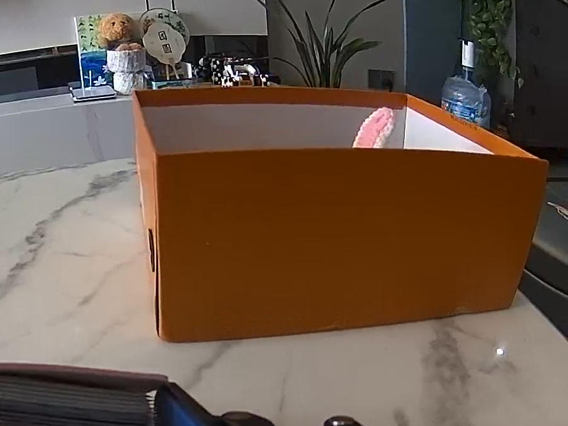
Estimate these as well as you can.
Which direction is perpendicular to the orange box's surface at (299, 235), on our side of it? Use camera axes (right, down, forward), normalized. (0.32, 0.39, -0.86)
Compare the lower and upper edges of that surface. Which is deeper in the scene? The lower edge.
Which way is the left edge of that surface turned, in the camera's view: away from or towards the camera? Towards the camera.
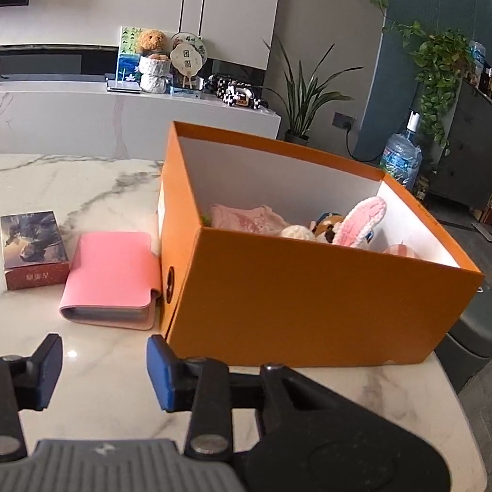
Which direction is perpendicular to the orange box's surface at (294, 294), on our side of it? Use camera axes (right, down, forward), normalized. (0.22, 0.57, -0.79)
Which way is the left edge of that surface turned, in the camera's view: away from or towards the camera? Towards the camera.
